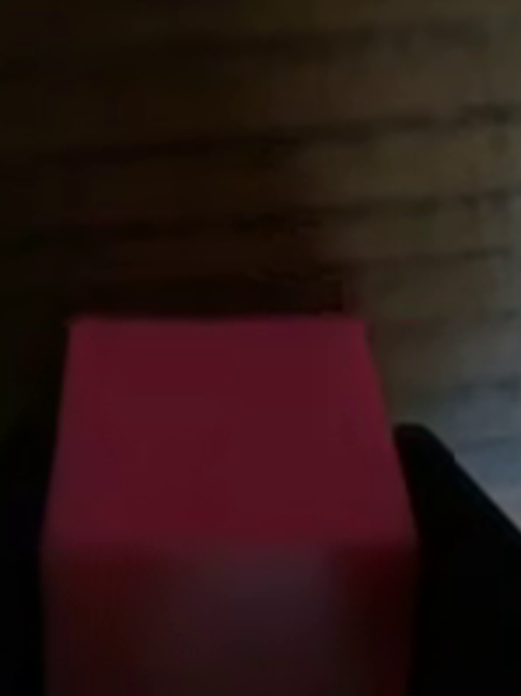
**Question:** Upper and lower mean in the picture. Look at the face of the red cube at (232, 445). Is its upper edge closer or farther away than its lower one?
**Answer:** farther away

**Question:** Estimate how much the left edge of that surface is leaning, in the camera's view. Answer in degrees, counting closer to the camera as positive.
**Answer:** 3

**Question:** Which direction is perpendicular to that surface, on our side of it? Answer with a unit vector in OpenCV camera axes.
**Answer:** (0.05, -0.82, -0.58)

